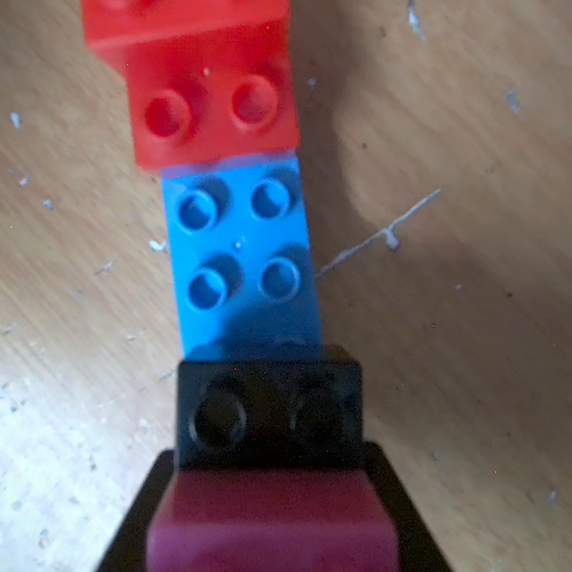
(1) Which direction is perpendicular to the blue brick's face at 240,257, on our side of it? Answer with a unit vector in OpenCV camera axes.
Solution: (0.00, 0.13, -0.99)
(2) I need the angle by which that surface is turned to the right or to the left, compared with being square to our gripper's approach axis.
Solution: 4 deg left
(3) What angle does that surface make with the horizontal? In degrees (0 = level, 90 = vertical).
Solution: 1 deg
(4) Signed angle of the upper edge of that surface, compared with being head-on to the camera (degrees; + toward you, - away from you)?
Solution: 5
